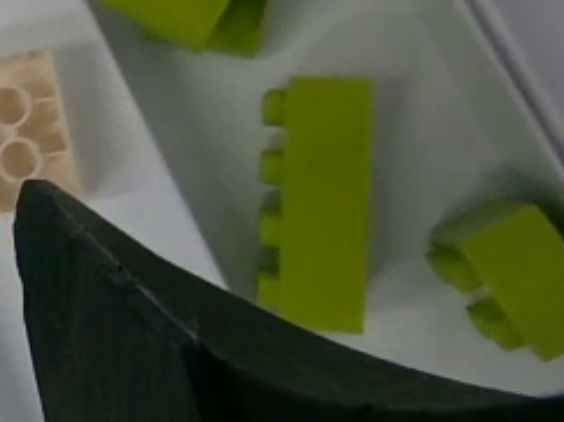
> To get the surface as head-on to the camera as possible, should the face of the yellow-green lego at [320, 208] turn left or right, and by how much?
Turn it left by 6 degrees
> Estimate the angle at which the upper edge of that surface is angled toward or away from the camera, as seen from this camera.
Toward the camera by 5 degrees
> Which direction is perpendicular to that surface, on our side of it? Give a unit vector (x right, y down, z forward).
(0.08, 0.10, -0.99)
